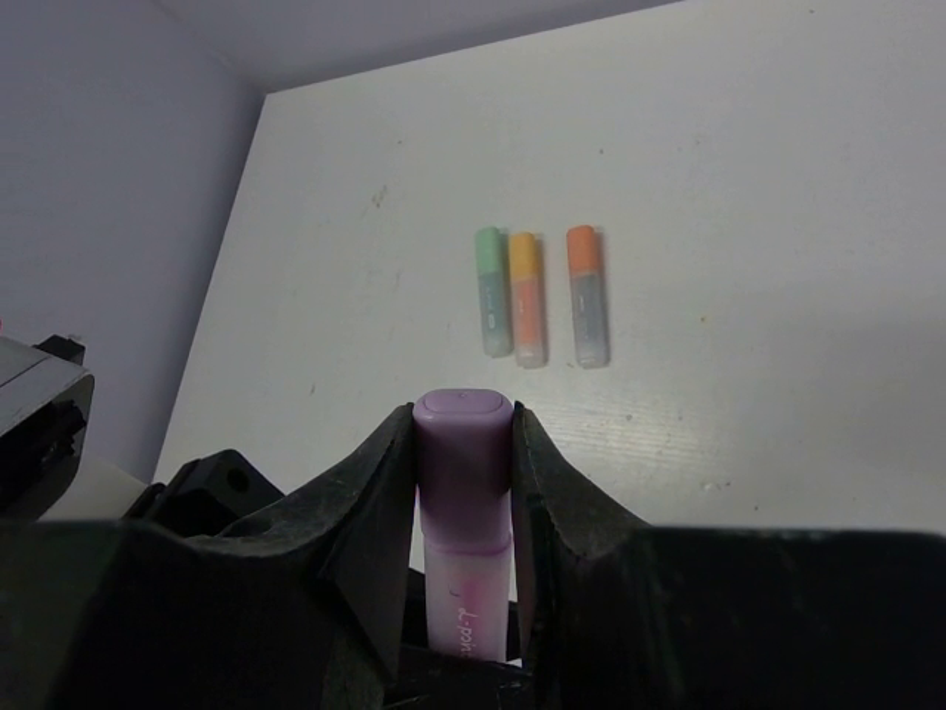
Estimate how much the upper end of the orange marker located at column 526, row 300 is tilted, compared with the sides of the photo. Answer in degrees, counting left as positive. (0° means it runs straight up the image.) 4
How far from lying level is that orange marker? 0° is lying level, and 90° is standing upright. 5°
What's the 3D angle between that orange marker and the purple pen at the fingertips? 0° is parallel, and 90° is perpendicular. 41°
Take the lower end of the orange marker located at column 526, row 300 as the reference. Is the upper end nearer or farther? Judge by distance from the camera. farther
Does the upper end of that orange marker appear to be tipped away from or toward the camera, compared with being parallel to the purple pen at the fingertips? away from the camera
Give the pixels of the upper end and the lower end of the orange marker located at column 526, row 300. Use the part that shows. column 522, row 232 and column 531, row 367
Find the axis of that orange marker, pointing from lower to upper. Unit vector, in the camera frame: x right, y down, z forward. (-0.04, -0.98, 0.22)
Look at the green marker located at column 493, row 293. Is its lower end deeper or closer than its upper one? closer
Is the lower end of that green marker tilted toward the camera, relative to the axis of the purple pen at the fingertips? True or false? true
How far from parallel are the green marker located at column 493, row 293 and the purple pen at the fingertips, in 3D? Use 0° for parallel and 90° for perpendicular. 43°
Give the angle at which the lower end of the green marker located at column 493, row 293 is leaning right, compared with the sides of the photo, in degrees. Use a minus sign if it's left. 3
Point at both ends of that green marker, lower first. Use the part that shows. column 497, row 357 and column 490, row 228
